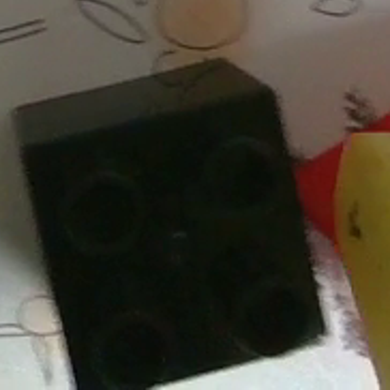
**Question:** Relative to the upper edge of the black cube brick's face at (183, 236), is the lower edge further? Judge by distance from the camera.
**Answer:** Yes

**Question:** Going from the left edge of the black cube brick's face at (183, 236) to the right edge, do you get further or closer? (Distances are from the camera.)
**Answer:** Further

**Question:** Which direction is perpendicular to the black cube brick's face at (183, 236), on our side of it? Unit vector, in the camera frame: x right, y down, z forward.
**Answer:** x=0.26, y=0.30, z=-0.92

